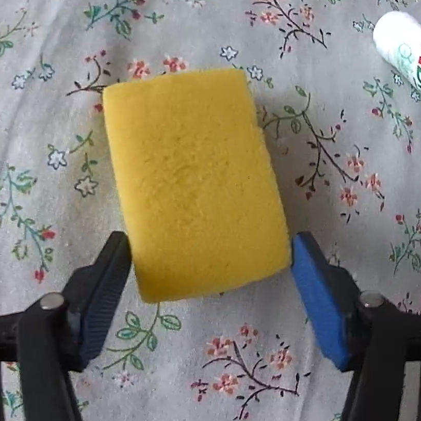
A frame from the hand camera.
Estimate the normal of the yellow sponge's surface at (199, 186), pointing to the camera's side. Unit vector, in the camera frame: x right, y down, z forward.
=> [0.20, -0.08, -0.98]
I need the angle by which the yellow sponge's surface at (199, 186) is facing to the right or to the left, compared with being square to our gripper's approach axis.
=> 12° to the right
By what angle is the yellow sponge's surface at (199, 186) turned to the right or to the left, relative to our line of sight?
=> 10° to the right
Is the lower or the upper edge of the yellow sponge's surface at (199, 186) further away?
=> the upper edge
